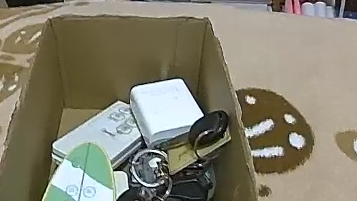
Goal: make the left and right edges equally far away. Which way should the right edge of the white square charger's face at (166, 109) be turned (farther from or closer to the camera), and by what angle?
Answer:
turn it closer to the camera by 3°
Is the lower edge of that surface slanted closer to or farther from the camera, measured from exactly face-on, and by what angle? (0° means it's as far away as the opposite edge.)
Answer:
closer by 48°
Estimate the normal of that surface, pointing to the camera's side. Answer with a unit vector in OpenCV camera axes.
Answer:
[0.05, -0.76, -0.65]
